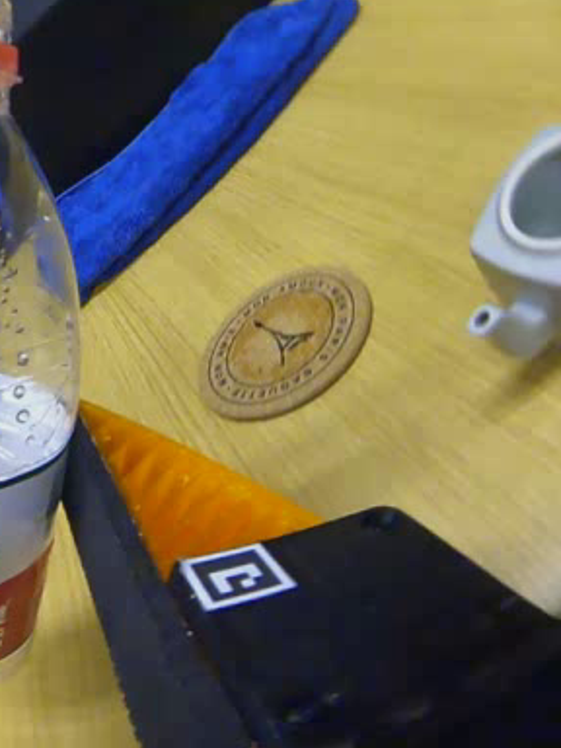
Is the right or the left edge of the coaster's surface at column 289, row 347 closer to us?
Right
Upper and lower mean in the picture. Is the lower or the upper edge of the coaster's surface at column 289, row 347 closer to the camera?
Lower
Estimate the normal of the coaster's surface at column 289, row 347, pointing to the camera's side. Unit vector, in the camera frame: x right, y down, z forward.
(-0.51, -0.55, -0.67)
